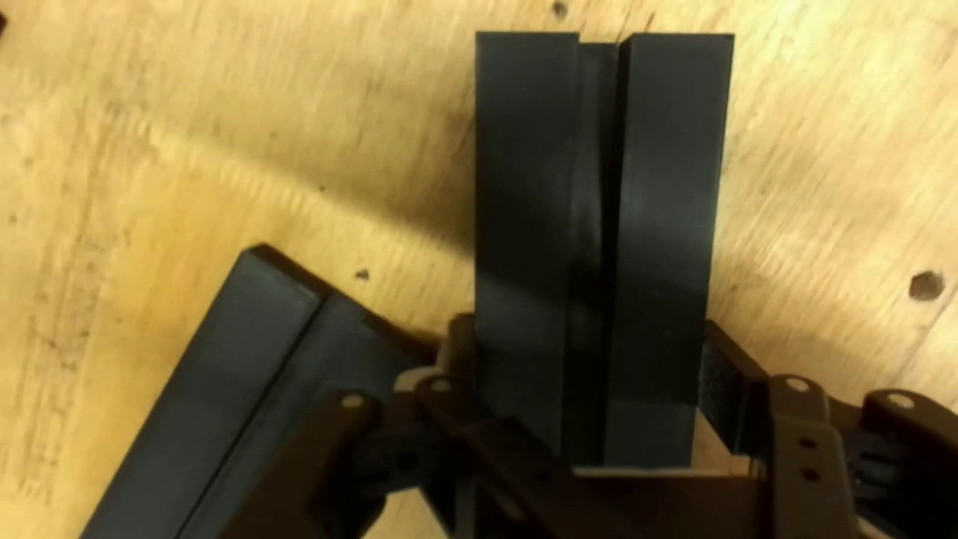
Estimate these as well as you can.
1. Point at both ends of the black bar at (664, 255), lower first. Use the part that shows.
(649, 471) and (680, 31)
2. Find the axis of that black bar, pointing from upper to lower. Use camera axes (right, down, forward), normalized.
x=0.01, y=0.97, z=0.22
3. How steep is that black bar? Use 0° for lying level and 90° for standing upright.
1°
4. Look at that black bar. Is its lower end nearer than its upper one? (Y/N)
N
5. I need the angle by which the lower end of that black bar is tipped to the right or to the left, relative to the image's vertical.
Left by 4°
